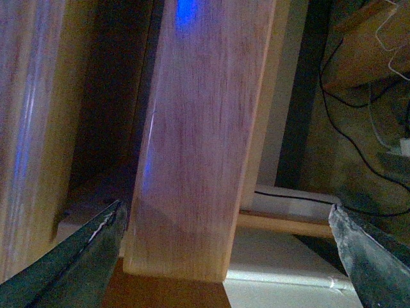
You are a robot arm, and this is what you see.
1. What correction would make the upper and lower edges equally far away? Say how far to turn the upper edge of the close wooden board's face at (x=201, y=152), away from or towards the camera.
Turn it away from the camera by 3 deg.
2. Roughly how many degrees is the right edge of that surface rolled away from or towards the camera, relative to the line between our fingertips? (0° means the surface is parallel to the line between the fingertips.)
Away by 1 deg.
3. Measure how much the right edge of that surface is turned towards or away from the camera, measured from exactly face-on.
Away by 1 deg.
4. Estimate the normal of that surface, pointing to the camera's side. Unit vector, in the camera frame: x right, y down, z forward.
[0.04, 0.06, -1.00]
